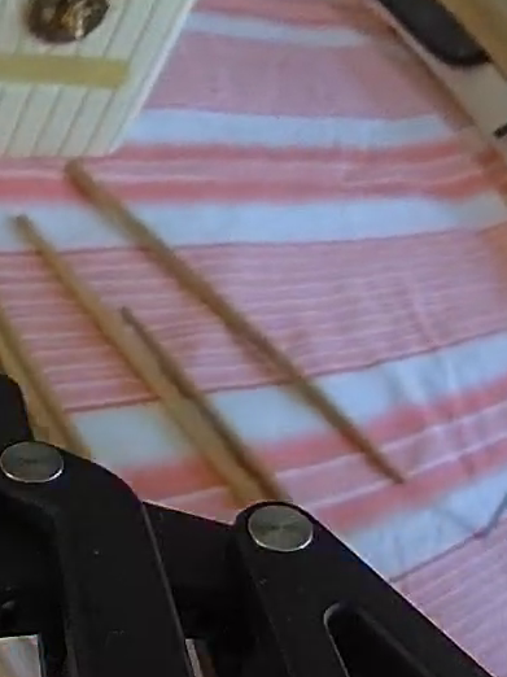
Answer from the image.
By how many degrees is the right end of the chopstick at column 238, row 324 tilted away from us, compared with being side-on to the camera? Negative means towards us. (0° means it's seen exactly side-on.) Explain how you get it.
Ends: right column 404, row 484; left column 66, row 165
Axis, left to right (right, down, forward): x=0.73, y=0.68, z=0.04
Result: 1

